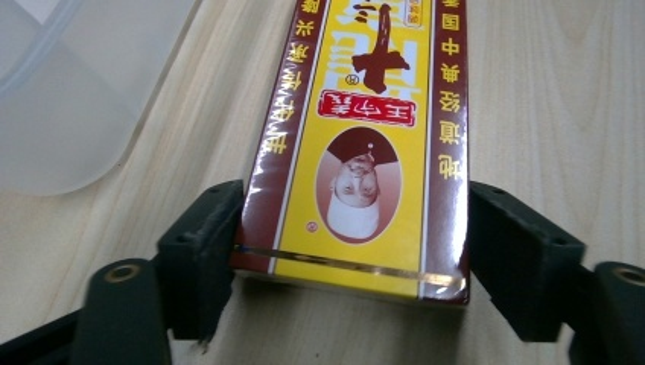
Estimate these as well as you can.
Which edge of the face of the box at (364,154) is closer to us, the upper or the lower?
the lower edge
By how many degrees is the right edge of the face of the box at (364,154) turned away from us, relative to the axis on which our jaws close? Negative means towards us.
-2
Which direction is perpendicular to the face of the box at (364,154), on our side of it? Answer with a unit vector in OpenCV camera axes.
(-0.04, -0.33, -0.94)
